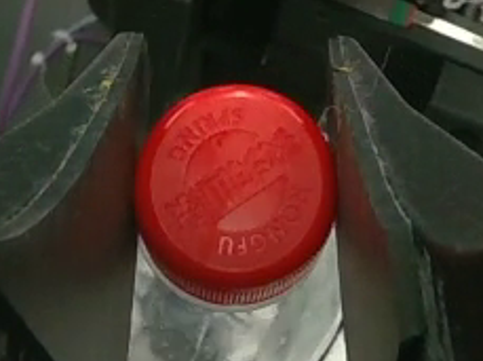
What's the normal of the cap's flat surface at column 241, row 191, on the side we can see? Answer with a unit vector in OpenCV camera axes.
x=-0.03, y=-0.31, z=-0.95
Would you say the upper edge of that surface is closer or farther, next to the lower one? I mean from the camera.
farther
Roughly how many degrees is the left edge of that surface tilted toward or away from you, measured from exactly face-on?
away by 2°
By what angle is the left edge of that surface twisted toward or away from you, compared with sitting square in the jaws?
toward by 1°
